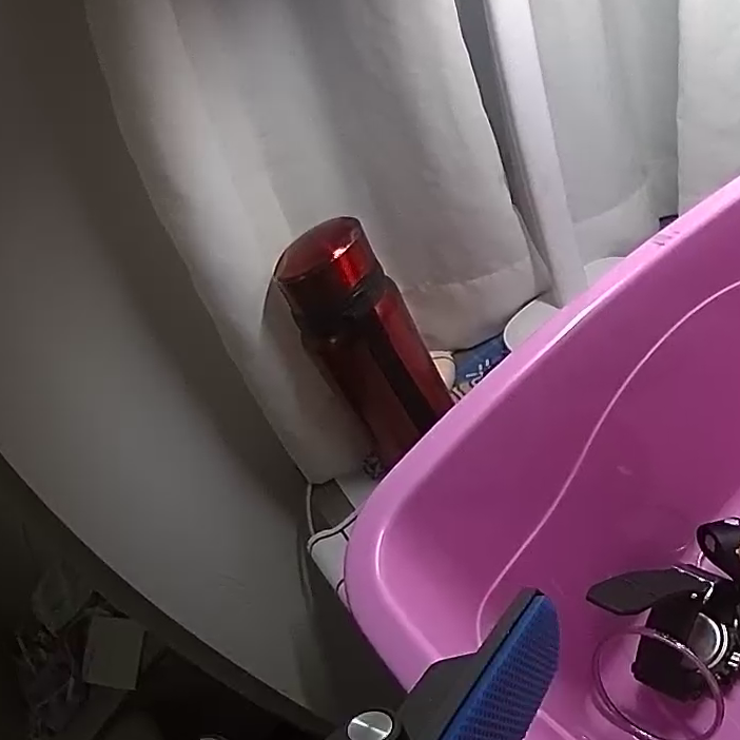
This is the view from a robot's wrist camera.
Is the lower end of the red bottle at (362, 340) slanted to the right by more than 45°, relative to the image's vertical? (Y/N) N
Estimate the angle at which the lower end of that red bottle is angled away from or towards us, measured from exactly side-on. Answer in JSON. {"direction": "away", "degrees": 23}
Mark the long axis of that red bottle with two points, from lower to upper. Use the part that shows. (425, 445) and (307, 231)
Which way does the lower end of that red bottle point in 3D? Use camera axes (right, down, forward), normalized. (0.49, 0.76, 0.42)
